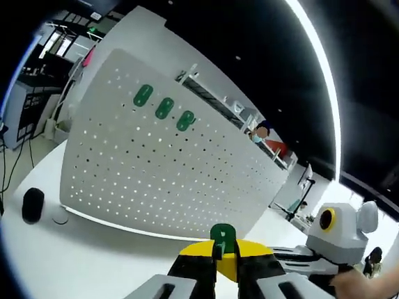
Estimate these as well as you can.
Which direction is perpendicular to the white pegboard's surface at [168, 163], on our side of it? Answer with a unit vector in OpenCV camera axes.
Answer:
(0.39, 0.30, -0.87)
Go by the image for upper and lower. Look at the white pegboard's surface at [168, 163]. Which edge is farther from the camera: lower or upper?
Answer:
lower
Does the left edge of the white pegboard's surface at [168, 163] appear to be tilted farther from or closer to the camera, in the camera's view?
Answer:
closer
